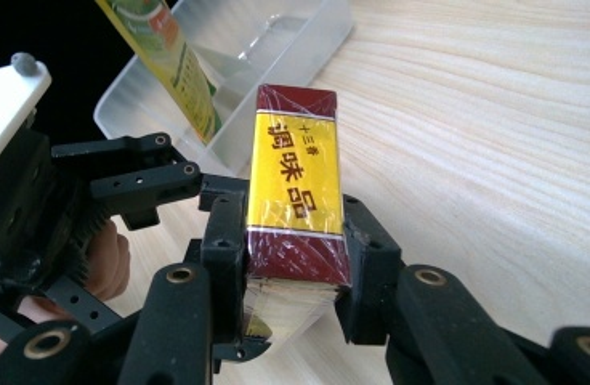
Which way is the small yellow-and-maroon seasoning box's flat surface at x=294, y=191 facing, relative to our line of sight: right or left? right
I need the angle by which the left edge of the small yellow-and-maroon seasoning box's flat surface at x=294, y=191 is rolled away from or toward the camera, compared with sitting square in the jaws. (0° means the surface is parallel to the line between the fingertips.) 1 degree toward
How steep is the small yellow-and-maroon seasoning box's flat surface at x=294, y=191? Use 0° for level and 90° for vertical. 37 degrees
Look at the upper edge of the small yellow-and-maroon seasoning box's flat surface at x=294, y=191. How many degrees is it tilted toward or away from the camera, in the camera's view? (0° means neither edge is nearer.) 29 degrees away
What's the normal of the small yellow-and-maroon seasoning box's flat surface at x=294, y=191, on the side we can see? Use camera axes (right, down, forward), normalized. (0.14, -0.48, -0.87)
